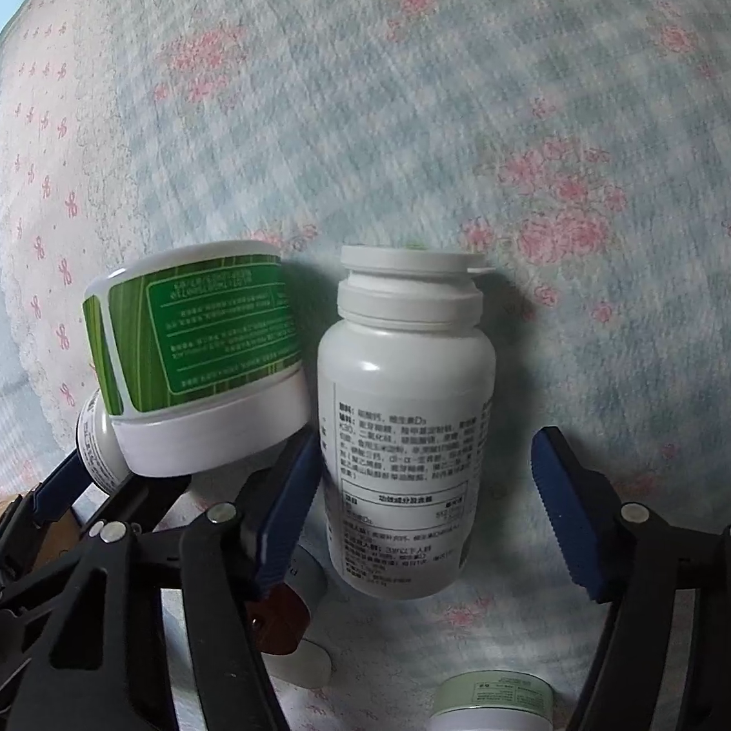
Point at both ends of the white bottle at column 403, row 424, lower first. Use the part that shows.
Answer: column 398, row 599 and column 410, row 248
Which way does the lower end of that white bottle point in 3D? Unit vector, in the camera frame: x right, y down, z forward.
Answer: x=-0.02, y=0.98, z=0.22
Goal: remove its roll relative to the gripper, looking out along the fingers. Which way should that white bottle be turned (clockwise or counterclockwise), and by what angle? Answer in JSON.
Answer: {"turn": "CCW", "degrees": 2}
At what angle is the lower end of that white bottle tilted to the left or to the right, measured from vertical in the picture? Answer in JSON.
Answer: {"direction": "left", "degrees": 2}
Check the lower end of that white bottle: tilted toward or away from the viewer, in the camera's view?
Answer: away
